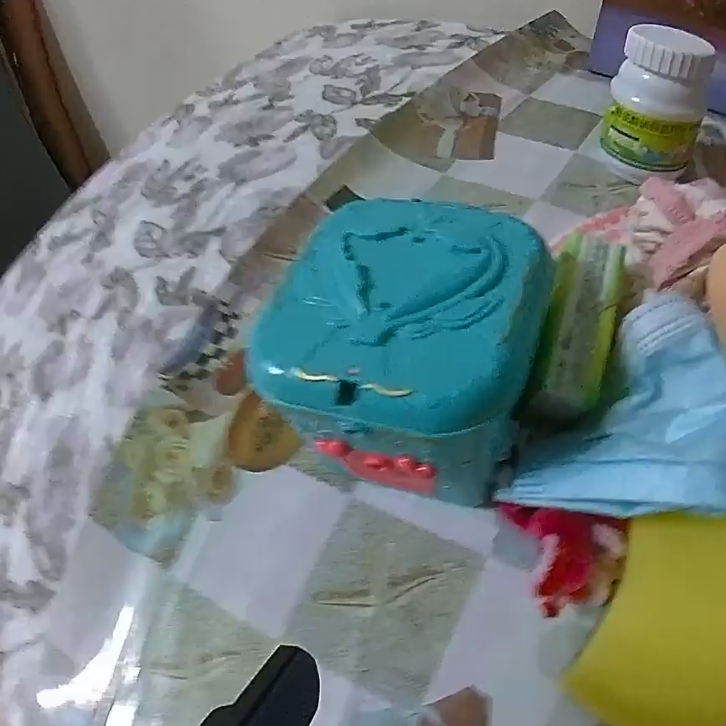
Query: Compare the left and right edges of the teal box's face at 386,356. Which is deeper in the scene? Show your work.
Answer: Normal (right, down, forward): (-0.21, -0.50, -0.84)
Result: Left
